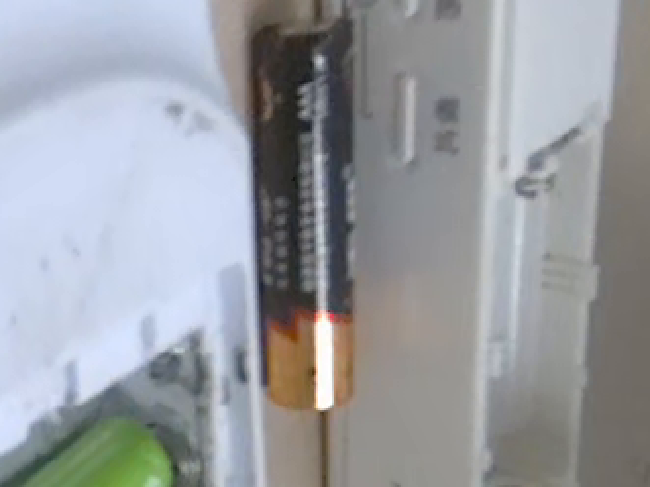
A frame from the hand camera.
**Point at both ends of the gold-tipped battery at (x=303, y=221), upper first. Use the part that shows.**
(x=296, y=24) and (x=311, y=412)

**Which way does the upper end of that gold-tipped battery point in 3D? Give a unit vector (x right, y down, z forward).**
[-0.05, -0.94, -0.33]

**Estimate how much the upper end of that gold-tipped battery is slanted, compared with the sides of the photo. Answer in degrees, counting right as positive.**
-2

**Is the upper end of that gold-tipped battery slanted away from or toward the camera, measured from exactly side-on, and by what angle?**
19° toward

